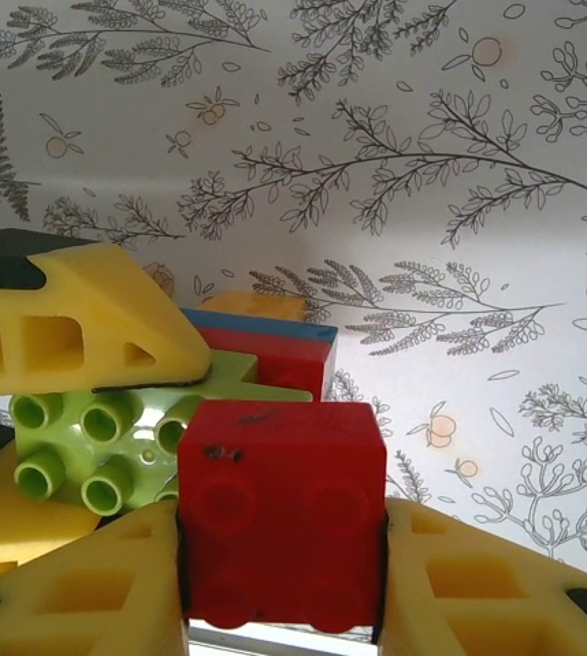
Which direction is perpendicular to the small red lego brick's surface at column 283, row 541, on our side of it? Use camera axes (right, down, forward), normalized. x=-0.03, y=0.14, z=-0.99
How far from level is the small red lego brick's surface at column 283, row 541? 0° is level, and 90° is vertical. 8 degrees
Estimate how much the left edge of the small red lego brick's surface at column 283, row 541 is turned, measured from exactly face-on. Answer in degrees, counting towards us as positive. -3
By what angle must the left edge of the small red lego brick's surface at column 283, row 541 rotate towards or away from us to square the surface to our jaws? turn it towards us by 4 degrees
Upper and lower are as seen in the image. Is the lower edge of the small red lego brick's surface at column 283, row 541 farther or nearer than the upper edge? farther
